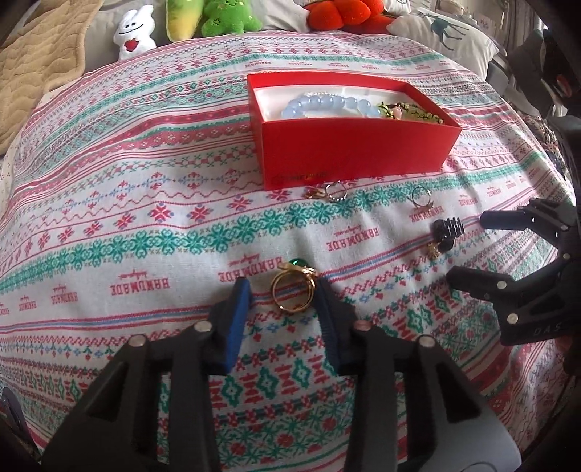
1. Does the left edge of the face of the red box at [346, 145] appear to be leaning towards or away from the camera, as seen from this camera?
Towards the camera
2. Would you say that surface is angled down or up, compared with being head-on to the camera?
Down
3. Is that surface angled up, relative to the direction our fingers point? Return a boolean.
False
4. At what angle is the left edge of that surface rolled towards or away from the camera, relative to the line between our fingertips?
12 degrees towards the camera
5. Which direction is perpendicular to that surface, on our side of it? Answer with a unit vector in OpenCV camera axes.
[0.23, 0.85, -0.48]
